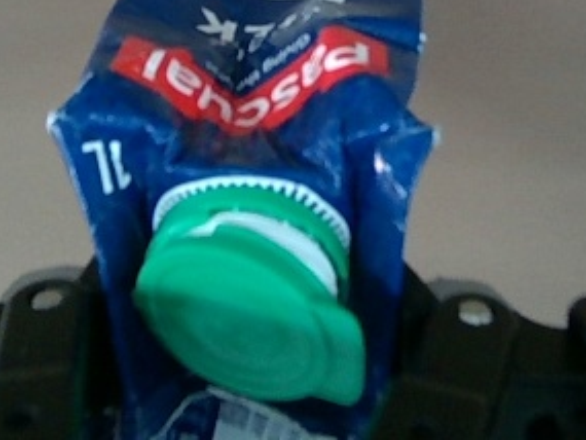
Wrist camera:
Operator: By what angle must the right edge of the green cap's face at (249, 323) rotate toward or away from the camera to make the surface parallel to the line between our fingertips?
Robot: Turn it away from the camera by 16°.
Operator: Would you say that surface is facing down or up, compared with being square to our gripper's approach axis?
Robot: Down.
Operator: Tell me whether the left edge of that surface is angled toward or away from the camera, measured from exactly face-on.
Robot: Away from the camera.
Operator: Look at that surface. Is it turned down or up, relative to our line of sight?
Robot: Down.
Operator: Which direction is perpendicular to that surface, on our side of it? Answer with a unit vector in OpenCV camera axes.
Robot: [-0.28, 0.56, -0.78]
